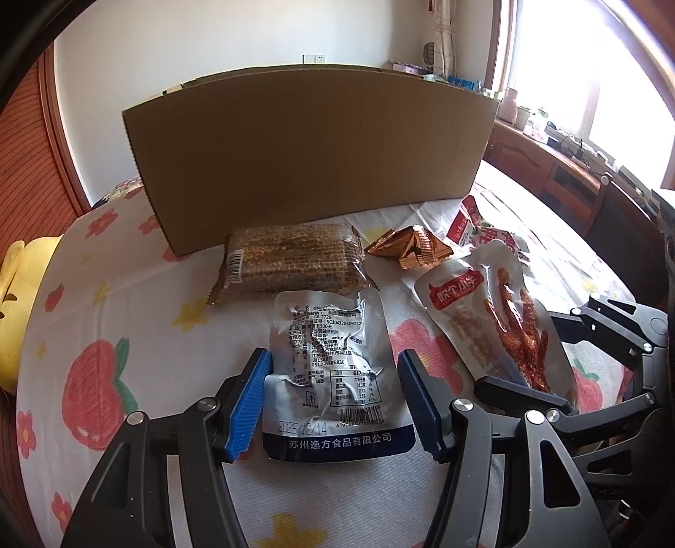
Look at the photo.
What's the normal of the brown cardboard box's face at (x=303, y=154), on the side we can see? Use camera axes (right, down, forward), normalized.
x=0.38, y=0.73, z=-0.57

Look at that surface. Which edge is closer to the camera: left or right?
left

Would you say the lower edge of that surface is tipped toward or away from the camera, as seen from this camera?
away

